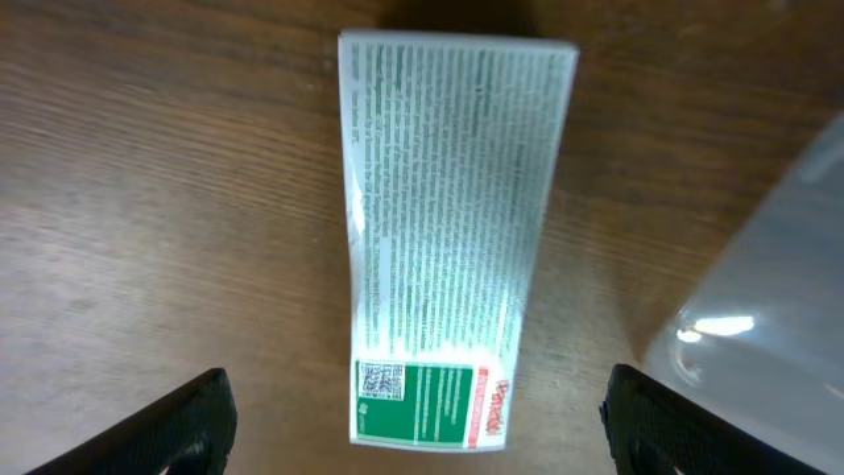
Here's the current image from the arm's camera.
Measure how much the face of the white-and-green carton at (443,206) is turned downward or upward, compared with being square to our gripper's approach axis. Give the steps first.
Normal (right, down, forward): x=-0.01, y=0.38, z=-0.92
Fingers: x=0.01, y=-0.44, z=0.90
Result: up by 3°
